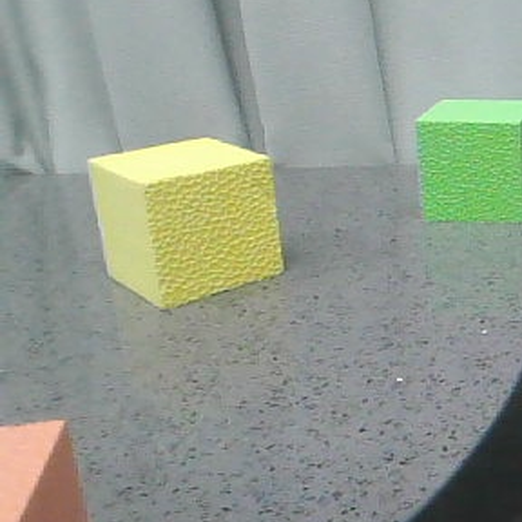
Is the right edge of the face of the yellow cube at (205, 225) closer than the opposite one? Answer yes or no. No.
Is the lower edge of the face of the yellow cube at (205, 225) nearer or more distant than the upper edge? More distant.
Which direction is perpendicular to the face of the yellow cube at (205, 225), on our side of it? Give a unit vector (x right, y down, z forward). x=0.46, y=0.26, z=-0.85
